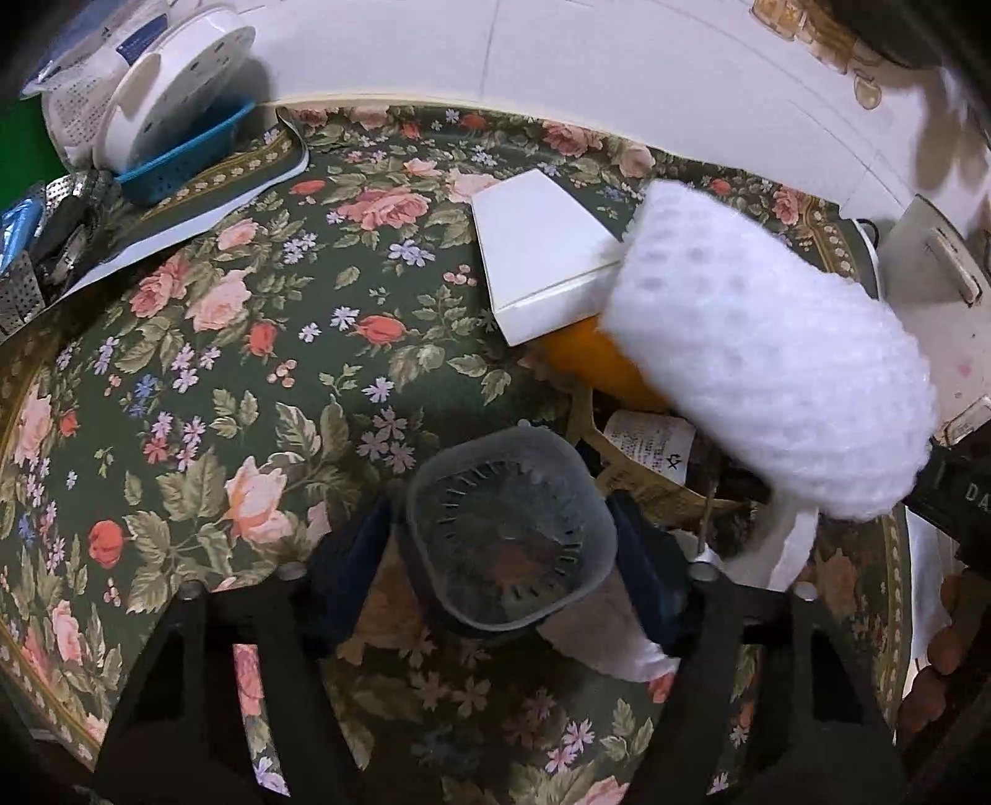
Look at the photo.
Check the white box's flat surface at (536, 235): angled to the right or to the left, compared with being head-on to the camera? left
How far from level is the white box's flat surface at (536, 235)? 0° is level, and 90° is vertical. 35°
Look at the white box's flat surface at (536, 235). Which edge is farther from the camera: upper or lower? upper
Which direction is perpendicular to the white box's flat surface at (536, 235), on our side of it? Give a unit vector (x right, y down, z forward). (-0.41, -0.60, -0.69)
